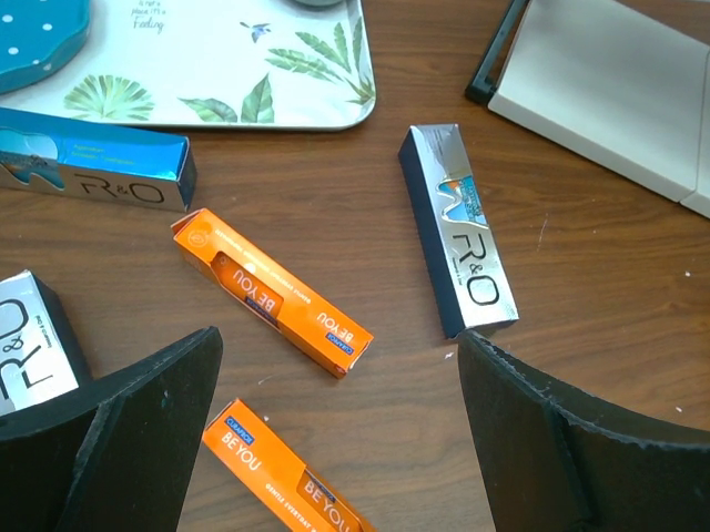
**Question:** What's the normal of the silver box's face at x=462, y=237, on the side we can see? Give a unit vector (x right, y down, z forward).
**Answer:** x=0.15, y=-0.36, z=-0.92

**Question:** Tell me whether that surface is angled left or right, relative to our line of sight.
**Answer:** Right.

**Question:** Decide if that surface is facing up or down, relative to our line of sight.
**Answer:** Up.

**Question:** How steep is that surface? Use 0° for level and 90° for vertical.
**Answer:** 2°.

